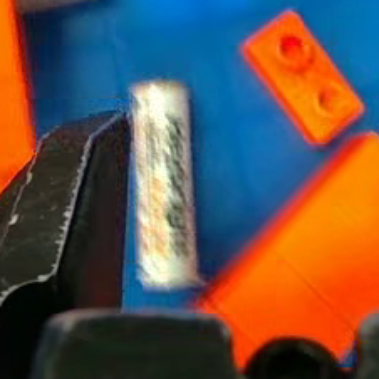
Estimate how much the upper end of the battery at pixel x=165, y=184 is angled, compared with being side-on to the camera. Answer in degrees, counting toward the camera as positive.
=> -2
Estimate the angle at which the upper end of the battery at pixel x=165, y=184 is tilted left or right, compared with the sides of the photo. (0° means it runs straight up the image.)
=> left by 1°
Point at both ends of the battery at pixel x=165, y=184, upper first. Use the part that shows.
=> x=163, y=80 and x=166, y=291
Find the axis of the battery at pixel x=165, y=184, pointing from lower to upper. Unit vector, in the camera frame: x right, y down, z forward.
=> (-0.02, -1.00, 0.03)
